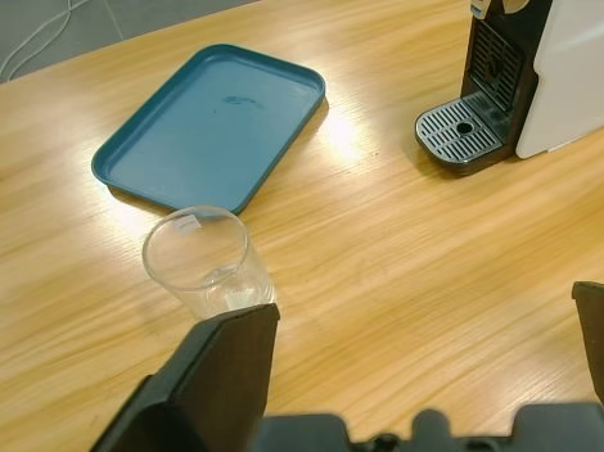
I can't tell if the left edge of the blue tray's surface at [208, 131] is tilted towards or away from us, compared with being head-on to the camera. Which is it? Away.
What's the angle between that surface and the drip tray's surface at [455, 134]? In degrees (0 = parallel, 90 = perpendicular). 0°.
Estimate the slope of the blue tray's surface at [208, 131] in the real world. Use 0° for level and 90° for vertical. 0°.
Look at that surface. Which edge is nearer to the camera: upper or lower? Lower.
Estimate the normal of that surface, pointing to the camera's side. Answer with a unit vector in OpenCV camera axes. (-0.18, -0.60, -0.78)
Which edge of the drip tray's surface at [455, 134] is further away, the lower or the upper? Upper.
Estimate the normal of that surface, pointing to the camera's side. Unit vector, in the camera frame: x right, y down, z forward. (-0.18, -0.59, -0.78)
